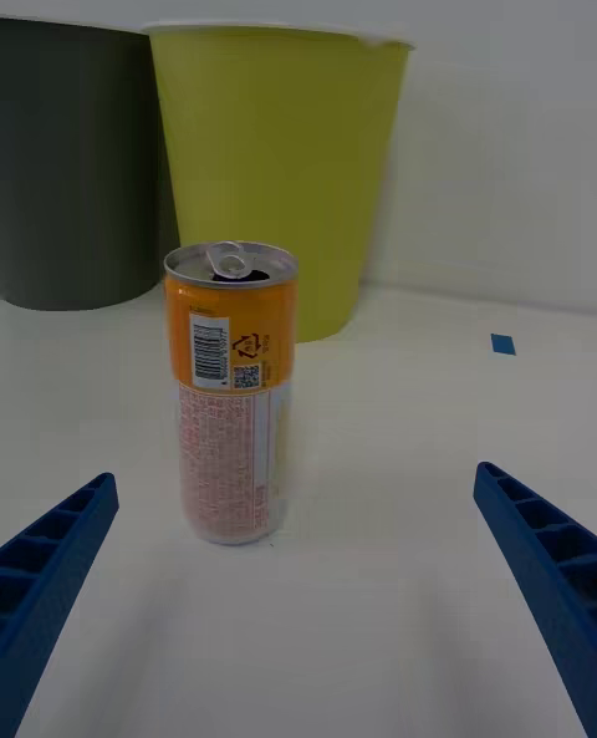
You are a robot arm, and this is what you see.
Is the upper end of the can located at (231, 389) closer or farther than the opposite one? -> closer
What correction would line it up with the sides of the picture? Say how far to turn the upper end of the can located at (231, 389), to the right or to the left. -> turn it to the right by 2°
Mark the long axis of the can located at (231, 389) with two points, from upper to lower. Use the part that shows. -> (225, 242) and (238, 543)
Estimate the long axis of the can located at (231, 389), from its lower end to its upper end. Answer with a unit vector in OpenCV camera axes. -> x=0.03, y=-0.86, z=-0.51
